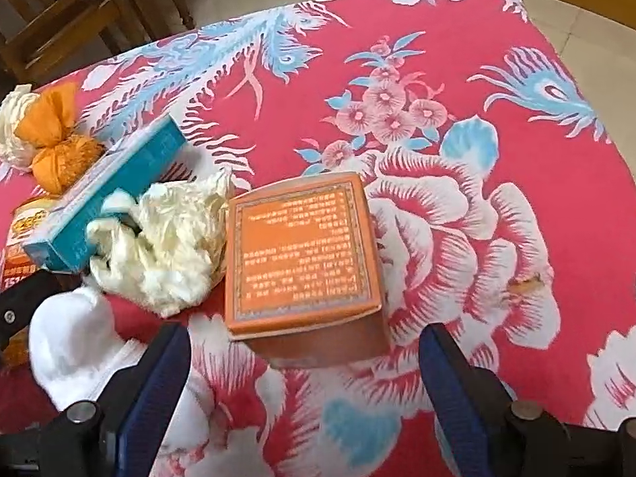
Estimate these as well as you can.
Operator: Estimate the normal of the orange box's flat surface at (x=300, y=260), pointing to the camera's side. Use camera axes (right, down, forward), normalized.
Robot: [-0.18, -0.51, -0.84]
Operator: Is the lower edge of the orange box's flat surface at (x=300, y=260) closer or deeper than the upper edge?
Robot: Closer.
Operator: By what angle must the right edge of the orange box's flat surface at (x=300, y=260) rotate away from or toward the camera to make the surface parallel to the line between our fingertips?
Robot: Turn it away from the camera by 12°.
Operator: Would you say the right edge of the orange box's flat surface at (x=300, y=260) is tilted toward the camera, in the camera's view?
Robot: Yes.
